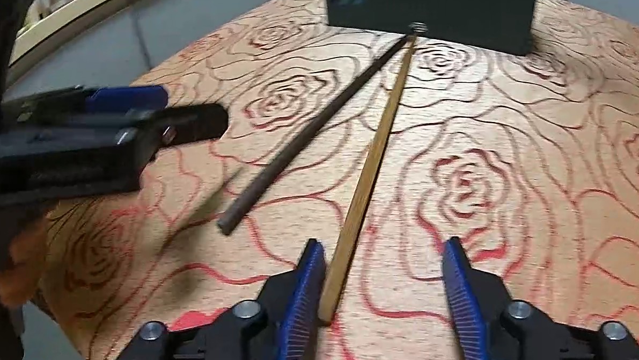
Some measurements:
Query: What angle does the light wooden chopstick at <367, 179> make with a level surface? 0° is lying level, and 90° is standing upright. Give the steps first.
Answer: Ends: lower <322, 322>; upper <415, 37>
Axis, upper to lower (right, down, forward): x=-0.33, y=0.71, z=-0.63
Up: x=-0.16, y=-0.69, z=-0.70
Result: 0°
